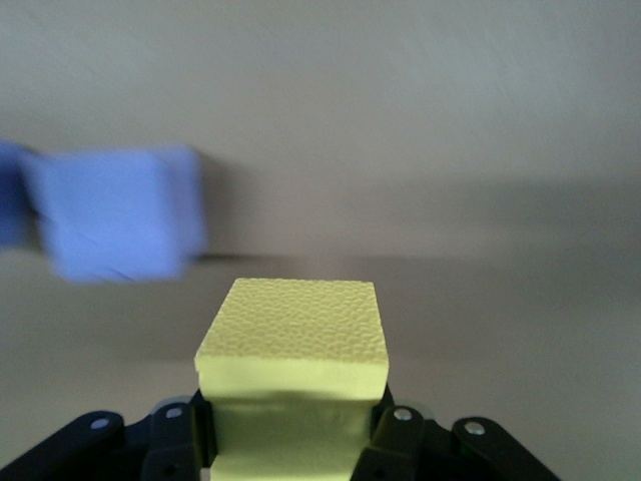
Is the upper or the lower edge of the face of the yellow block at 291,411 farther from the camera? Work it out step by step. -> Normal (right, down, forward): x=-0.02, y=0.32, z=-0.95
Result: Lower
